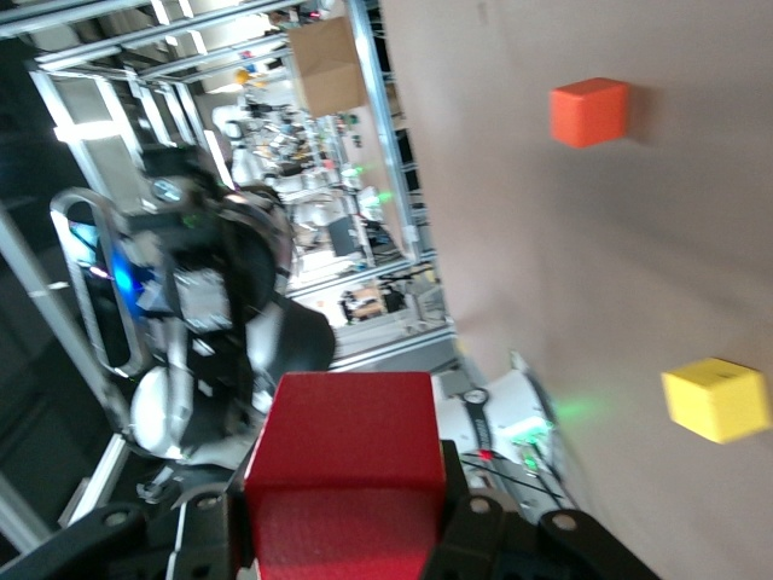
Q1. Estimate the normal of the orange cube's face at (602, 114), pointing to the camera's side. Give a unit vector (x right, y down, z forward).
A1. [0.14, 0.48, -0.86]

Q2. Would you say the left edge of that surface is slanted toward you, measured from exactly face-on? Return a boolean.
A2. True

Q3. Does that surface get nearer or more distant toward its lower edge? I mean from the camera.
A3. More distant

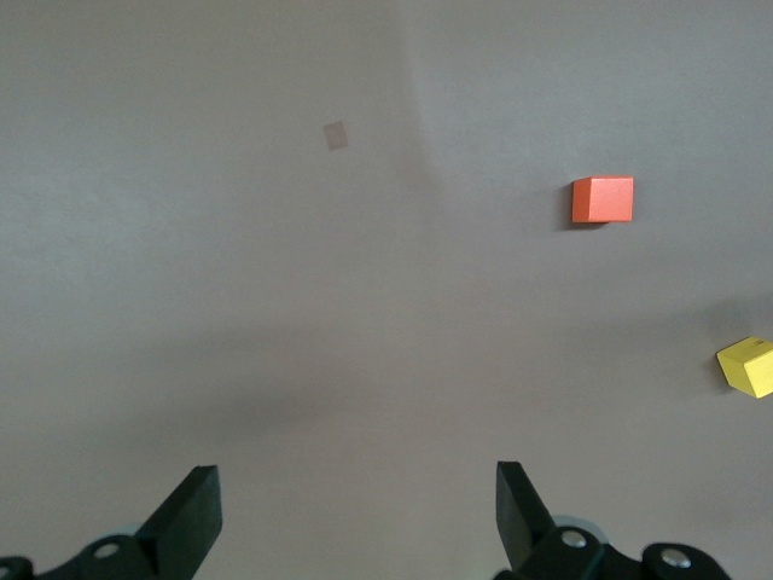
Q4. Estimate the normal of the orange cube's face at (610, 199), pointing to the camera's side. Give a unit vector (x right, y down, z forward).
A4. [-0.02, 0.12, -0.99]

